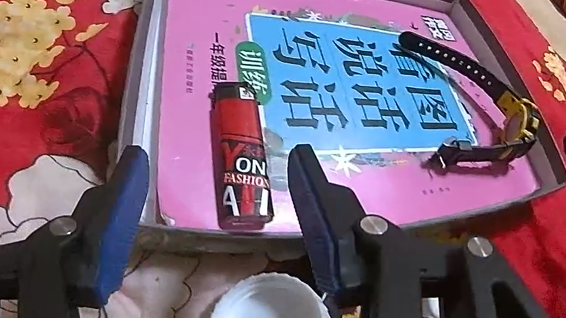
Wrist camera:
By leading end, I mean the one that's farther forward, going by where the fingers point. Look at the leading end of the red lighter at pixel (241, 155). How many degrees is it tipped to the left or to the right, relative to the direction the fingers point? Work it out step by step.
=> Ends: upper (231, 81); lower (250, 228)
Axis, lower to upper (right, down, forward): [-0.17, -0.89, 0.43]
Fingers: [-0.16, -0.51, 0.84]
Result: 5° left
